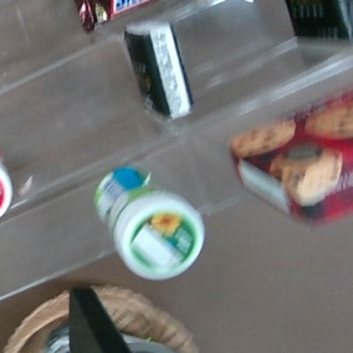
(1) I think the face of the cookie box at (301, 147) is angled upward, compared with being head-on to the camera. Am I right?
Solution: yes
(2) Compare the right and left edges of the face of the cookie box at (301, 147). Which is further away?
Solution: left
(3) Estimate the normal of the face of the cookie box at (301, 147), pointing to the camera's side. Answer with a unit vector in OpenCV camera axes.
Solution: [-0.31, -0.83, -0.47]
